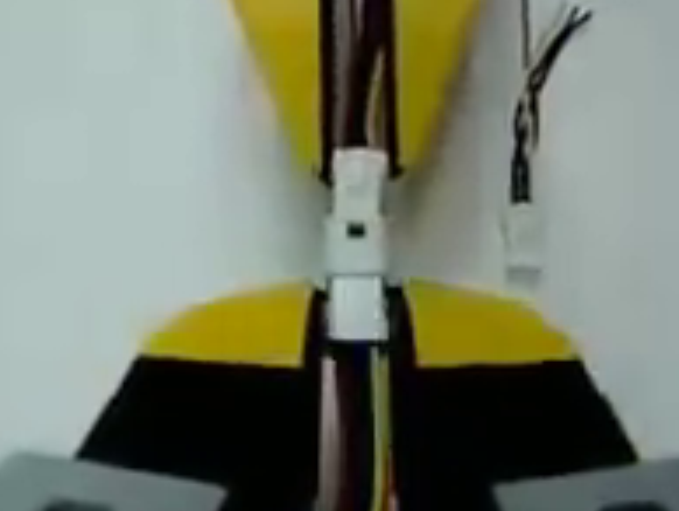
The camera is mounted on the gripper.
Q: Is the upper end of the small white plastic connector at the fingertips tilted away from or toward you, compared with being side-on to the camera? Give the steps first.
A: Ends: upper (357, 148); lower (358, 341)
Axis, lower to upper (right, down, forward): x=0.02, y=-0.83, z=0.56
Result: away from me
